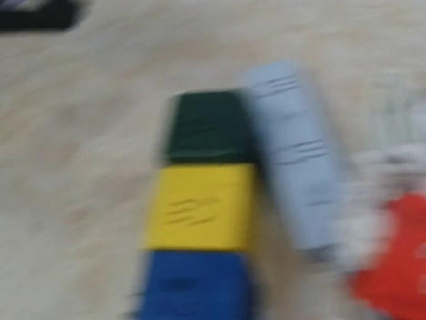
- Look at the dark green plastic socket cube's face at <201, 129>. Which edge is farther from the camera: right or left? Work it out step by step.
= Normal (right, down, forward): [-0.25, -0.53, -0.81]
Result: the left edge
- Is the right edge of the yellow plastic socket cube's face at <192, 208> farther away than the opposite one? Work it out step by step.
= Normal (right, down, forward): [-0.25, -0.57, -0.78]
Result: no
